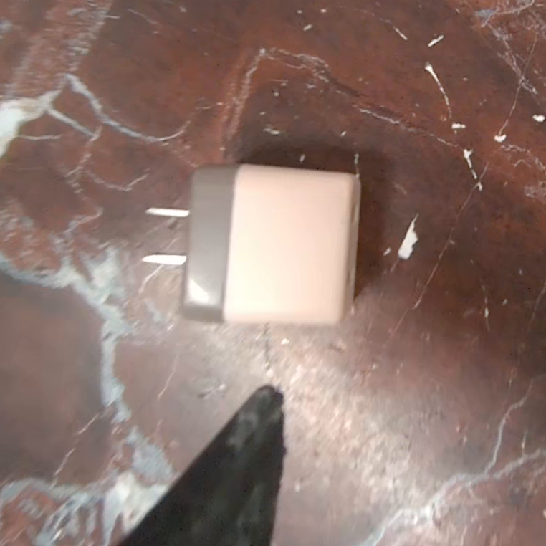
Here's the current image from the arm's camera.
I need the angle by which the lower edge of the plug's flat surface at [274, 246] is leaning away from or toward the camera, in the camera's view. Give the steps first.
Normal (right, down, forward): [-0.24, 0.15, -0.96]
Result: 6 deg away from the camera
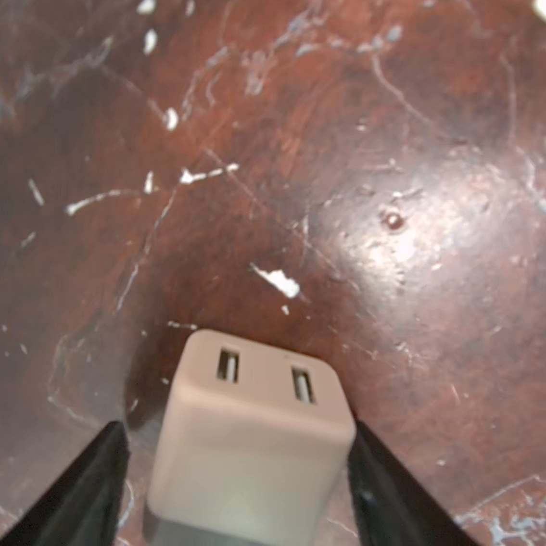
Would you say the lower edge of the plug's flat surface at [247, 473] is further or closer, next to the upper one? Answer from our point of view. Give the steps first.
Normal (right, down, forward): [0.11, 0.29, -0.95]
Result: further
